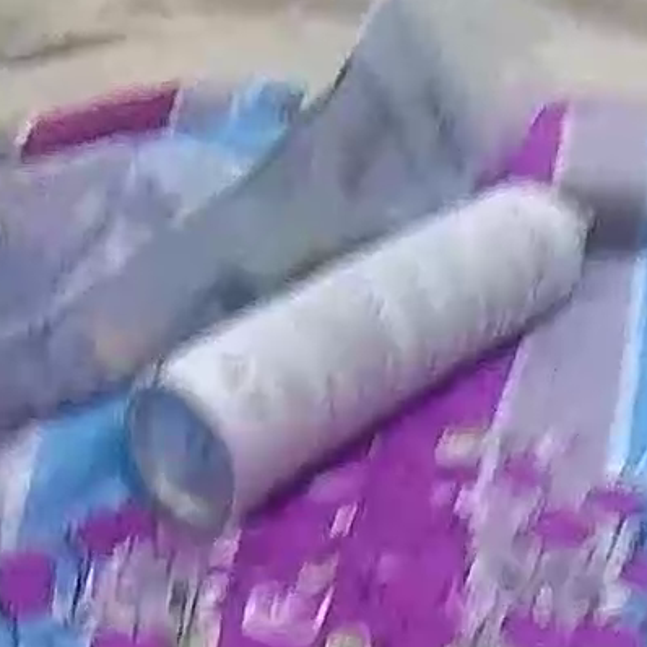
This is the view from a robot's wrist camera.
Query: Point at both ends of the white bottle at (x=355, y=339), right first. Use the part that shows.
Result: (x=579, y=209) and (x=142, y=487)
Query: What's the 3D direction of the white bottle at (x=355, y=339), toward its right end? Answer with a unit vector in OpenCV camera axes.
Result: [0.67, -0.39, 0.63]
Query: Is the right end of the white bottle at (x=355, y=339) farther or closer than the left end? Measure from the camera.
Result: farther
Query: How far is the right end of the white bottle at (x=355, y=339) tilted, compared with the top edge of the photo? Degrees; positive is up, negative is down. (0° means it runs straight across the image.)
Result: 32
